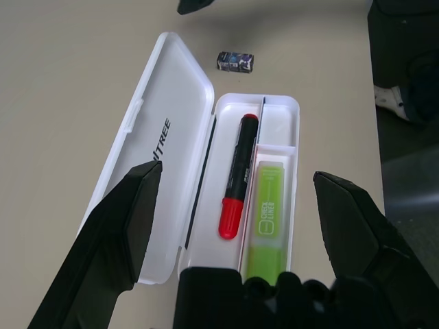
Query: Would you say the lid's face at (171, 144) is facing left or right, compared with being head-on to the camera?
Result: right
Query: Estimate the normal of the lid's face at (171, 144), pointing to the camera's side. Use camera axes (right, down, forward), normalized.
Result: x=0.87, y=-0.07, z=-0.49
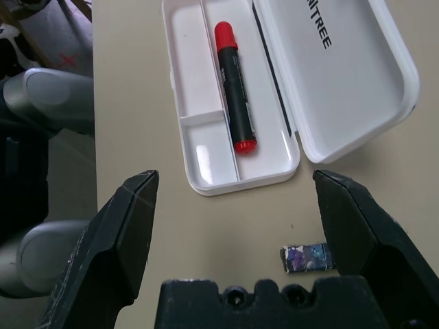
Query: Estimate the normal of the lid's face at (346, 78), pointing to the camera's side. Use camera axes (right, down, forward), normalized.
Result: x=-0.96, y=0.04, z=-0.27
